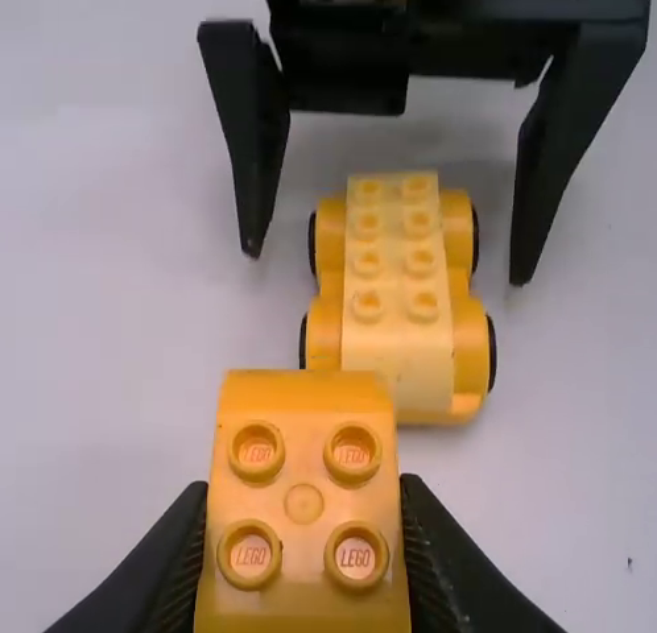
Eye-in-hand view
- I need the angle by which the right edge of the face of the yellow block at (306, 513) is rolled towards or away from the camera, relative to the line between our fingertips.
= Towards the camera by 1 degree.
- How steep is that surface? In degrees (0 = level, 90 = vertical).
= 6 degrees.
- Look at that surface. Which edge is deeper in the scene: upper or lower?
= The upper edge.
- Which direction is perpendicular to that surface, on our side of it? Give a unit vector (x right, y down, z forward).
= x=0.02, y=-0.54, z=-0.84
